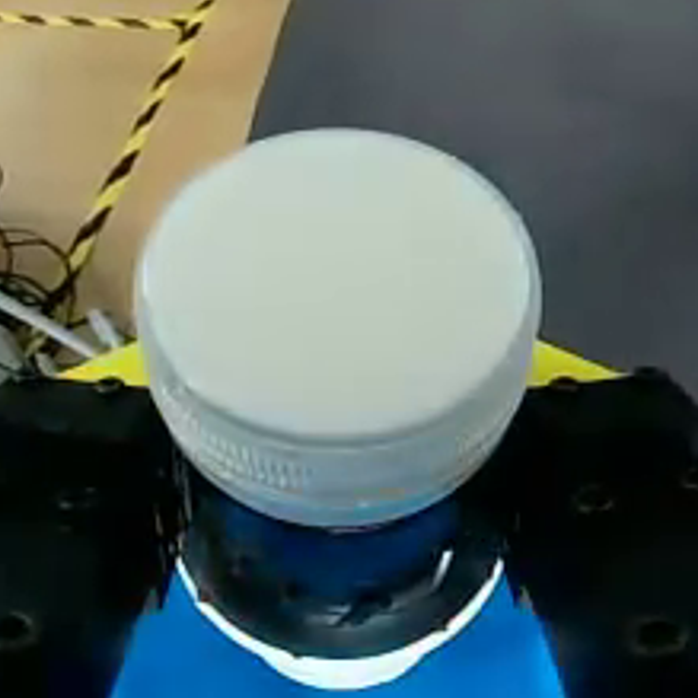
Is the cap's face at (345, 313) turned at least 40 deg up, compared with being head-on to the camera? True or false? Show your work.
Normal (right, down, forward): (0.00, -0.39, -0.92)
Result: false
